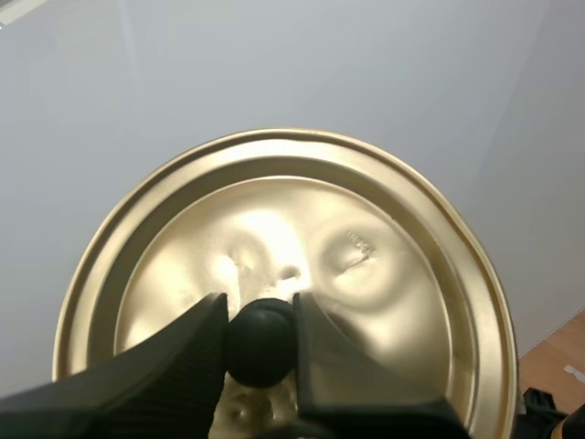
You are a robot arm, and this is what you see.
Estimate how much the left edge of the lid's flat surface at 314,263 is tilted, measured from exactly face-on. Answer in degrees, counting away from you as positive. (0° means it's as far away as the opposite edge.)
1
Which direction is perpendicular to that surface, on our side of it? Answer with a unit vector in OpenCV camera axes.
[-0.08, -0.21, -0.97]
